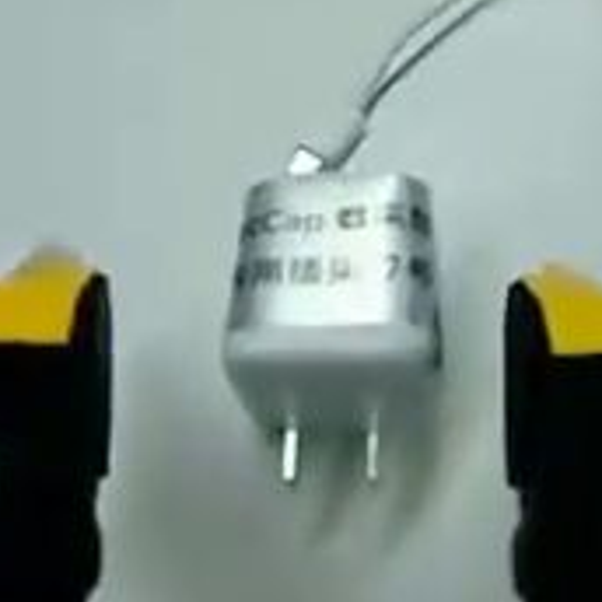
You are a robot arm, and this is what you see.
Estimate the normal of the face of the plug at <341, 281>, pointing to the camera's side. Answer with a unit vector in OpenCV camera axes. [-0.06, -0.53, -0.84]
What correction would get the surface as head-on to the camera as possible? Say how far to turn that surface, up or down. turn it 34 deg down
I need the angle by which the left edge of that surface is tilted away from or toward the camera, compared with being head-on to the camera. 2 deg away from the camera
